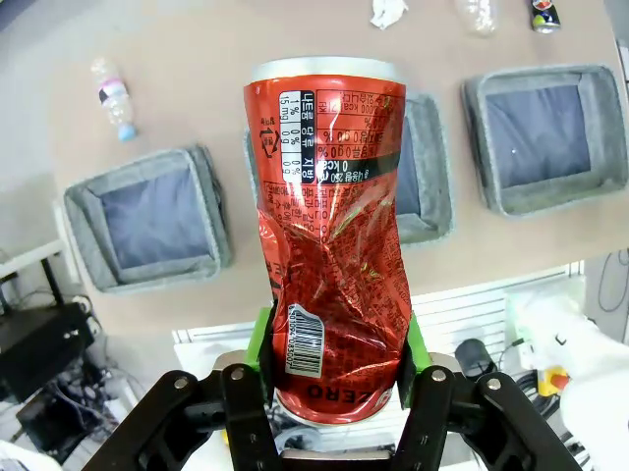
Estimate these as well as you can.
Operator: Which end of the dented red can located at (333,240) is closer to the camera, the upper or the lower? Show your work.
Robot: Ends: lower (338,423); upper (326,56)
Axis, upper to lower (right, down, forward): (0.05, 0.94, 0.33)
Result: The upper end.
